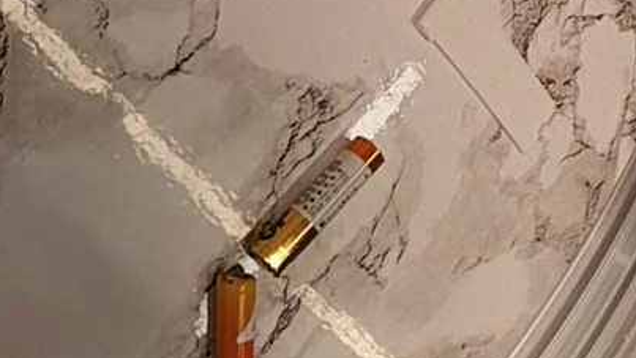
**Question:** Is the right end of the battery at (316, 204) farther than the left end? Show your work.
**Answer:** Ends: right (374, 145); left (257, 262)
Axis, left to right (right, down, forward): (0.70, -0.69, 0.19)
Result: yes

